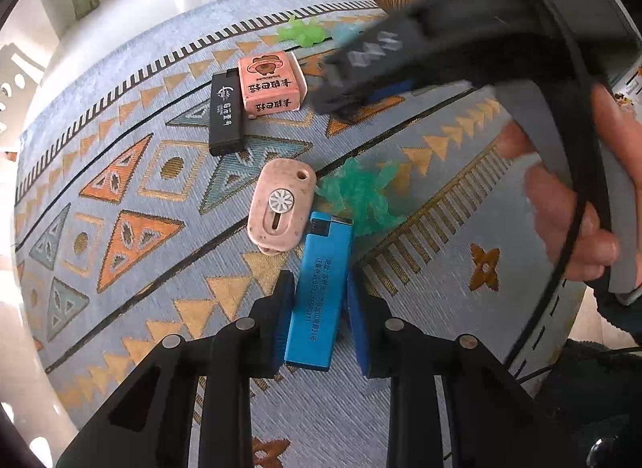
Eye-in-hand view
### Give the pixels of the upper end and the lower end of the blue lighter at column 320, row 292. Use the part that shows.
column 334, row 214 and column 306, row 369

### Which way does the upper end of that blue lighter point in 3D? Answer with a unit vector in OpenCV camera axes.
(0.17, -0.92, 0.35)

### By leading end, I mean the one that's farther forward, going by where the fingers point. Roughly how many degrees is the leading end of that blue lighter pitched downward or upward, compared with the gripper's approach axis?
up by 50 deg

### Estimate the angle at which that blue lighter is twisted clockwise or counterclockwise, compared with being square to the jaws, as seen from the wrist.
CW by 13 deg

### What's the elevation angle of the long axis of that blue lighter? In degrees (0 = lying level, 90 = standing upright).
5 deg

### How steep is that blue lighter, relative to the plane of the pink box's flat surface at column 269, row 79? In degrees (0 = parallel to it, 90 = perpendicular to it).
5 deg

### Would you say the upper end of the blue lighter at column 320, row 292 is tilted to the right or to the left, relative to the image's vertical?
right

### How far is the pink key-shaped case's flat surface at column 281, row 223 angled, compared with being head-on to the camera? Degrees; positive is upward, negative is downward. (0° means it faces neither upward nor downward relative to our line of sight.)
15

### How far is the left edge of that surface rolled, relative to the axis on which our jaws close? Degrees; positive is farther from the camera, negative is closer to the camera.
-5

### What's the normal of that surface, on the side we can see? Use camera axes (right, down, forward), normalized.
(0.11, -0.21, -0.97)

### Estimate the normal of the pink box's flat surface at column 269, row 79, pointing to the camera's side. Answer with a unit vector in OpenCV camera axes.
(0.13, -0.24, -0.96)

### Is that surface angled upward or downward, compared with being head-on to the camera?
up

